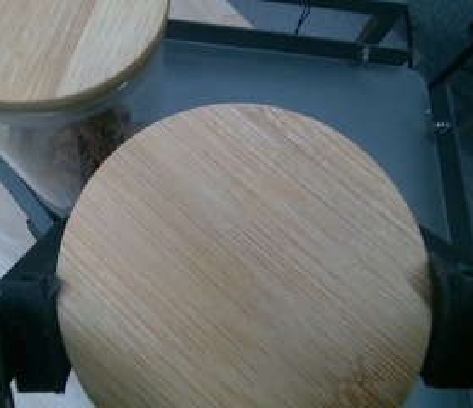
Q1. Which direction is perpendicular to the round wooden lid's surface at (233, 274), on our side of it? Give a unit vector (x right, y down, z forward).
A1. [0.11, -0.15, -0.98]

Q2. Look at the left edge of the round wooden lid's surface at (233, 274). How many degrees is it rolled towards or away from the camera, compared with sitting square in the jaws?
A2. 0 deg

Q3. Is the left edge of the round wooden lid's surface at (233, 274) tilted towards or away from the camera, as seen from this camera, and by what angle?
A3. towards by 6 deg

